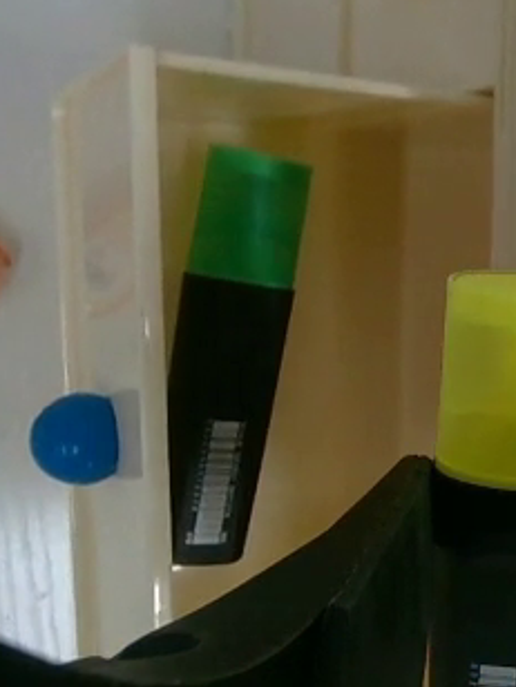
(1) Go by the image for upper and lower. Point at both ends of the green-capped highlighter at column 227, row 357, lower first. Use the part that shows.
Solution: column 196, row 566 and column 259, row 152
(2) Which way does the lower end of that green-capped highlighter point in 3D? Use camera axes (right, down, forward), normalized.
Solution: [-0.15, 0.97, 0.20]
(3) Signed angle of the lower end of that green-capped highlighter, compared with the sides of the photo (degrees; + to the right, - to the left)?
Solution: -9
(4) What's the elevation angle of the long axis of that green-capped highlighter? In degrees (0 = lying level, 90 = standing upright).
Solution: 7°
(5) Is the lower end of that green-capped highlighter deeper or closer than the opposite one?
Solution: Deeper
